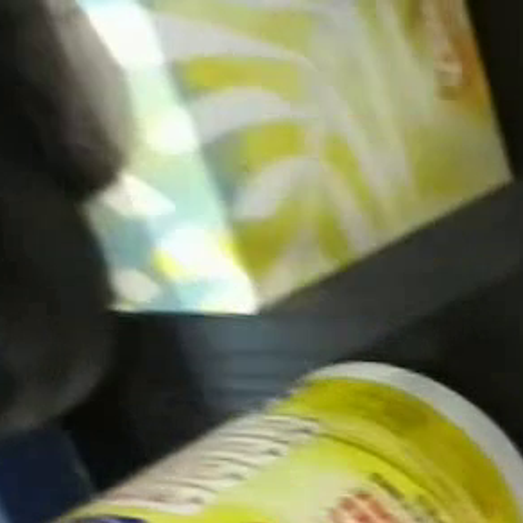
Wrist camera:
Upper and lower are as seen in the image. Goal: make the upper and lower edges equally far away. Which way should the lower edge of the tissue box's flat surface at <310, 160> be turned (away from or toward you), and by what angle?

0°

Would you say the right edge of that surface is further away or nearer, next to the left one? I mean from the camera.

further away

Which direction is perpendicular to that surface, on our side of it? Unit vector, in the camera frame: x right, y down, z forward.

[0.78, 0.02, -0.63]

